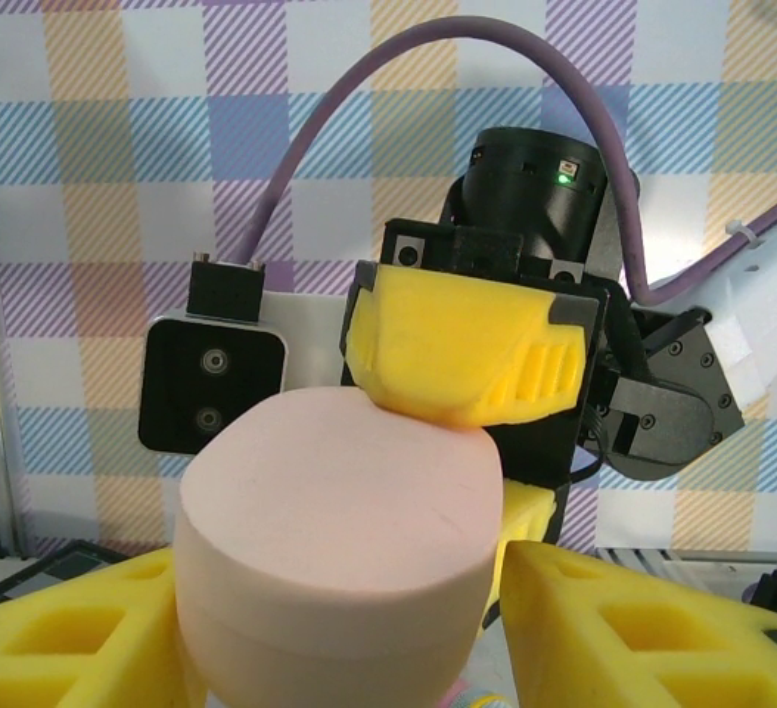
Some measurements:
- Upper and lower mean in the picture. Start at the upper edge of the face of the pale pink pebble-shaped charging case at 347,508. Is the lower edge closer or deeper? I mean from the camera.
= Closer.
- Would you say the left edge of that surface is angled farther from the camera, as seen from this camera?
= No.
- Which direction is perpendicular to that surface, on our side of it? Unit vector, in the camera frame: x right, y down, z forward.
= (0.18, -0.91, -0.38)
